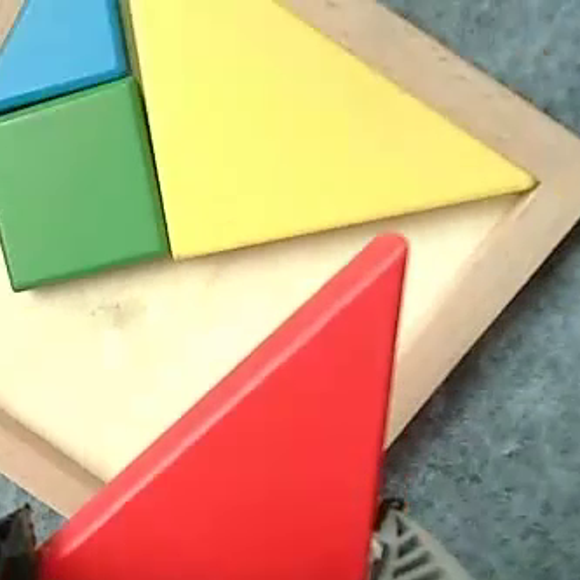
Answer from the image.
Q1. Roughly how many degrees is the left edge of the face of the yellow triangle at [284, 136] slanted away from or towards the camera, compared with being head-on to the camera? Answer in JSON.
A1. {"direction": "none", "degrees": 0}

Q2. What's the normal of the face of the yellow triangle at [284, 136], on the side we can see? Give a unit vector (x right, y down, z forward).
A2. x=0.02, y=0.09, z=-1.00

